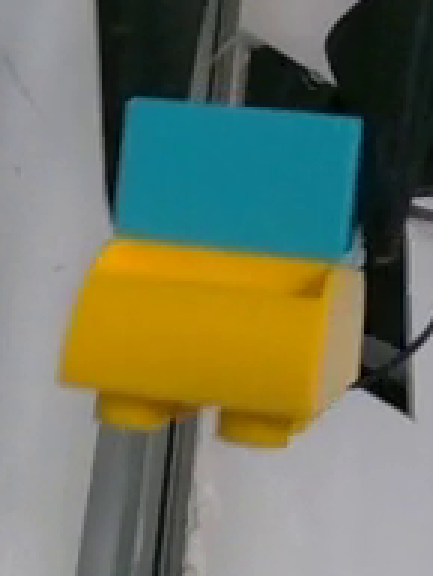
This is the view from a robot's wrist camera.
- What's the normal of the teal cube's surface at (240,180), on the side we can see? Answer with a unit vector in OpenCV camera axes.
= x=-0.15, y=0.06, z=-0.99
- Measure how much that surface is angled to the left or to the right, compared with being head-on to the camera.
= Left by 8°.
